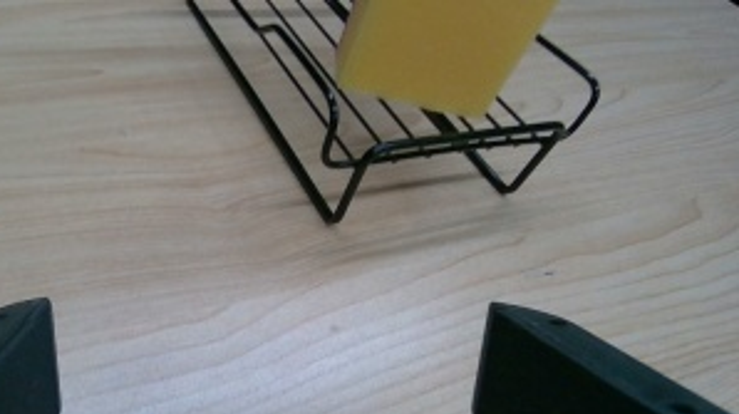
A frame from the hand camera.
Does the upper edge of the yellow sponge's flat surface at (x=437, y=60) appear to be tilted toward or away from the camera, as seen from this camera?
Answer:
toward
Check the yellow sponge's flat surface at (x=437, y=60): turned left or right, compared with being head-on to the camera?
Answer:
right
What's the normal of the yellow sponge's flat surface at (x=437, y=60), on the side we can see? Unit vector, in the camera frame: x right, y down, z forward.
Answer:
[0.10, 0.67, -0.73]
